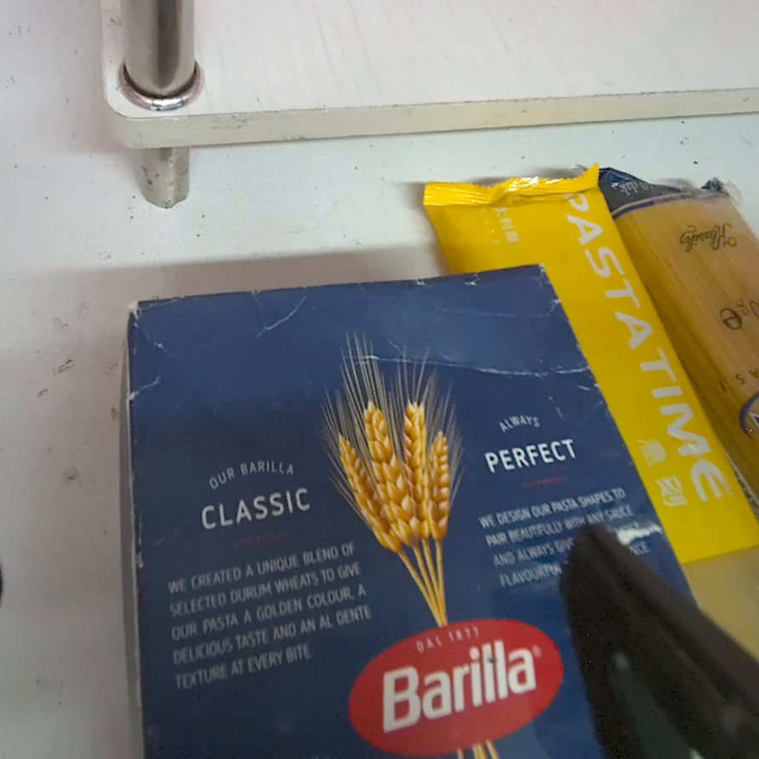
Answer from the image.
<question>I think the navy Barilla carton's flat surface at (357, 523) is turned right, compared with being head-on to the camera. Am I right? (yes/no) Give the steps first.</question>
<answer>Normal (right, down, forward): [0.28, -0.36, -0.89]
Result: Yes</answer>
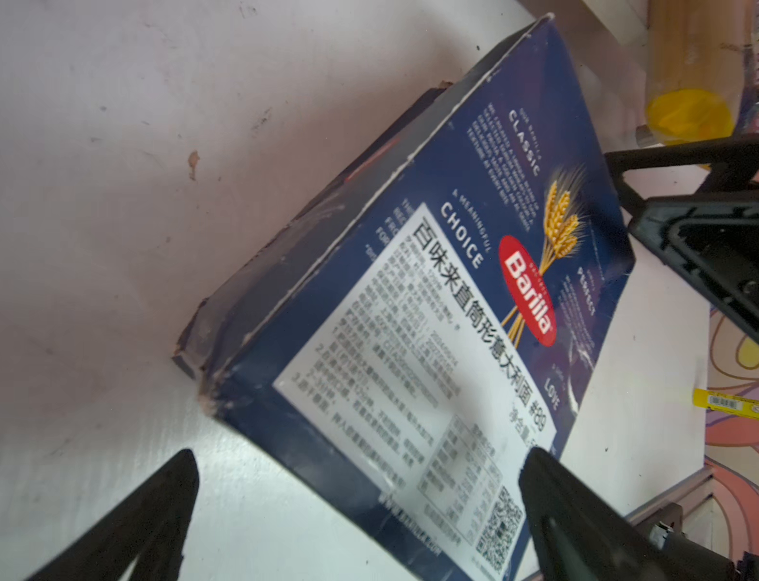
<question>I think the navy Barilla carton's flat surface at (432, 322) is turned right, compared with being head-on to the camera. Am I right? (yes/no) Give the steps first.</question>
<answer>Normal (right, down, forward): [0.60, -0.02, -0.80]
Result: Yes</answer>
